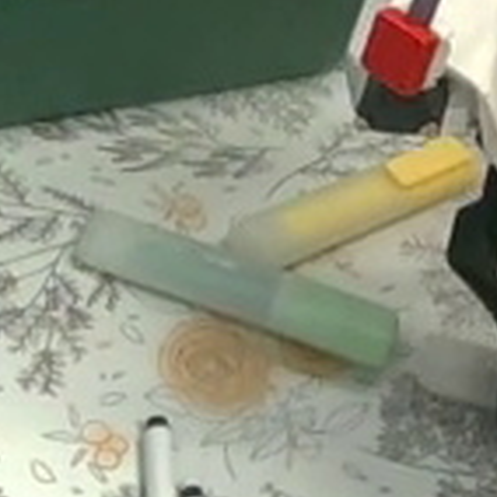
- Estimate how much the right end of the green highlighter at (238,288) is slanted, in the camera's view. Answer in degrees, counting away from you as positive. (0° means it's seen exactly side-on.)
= -2
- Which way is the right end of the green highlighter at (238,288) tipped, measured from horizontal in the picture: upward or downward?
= Downward.
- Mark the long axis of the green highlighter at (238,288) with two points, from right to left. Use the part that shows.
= (399,345) and (81,232)
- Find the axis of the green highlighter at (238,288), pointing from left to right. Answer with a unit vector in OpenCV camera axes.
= x=0.94, y=0.33, z=-0.04
